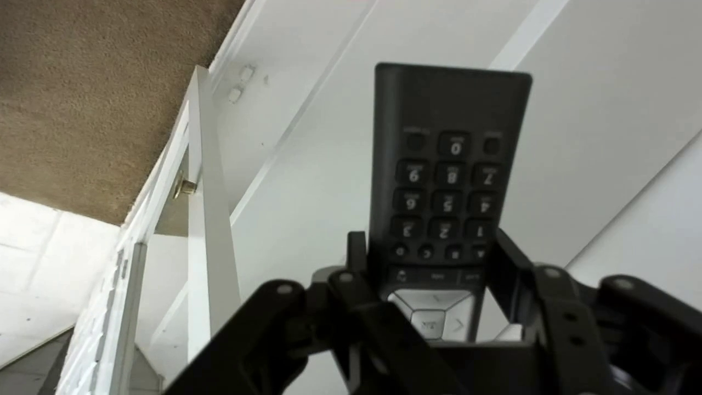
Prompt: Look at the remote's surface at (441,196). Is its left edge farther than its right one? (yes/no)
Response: no

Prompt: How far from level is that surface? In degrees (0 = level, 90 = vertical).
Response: 21 degrees

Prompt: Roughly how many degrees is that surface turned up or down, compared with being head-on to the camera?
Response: down by 19 degrees

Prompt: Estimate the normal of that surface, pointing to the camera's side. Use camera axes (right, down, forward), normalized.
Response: (0.07, 0.32, -0.94)

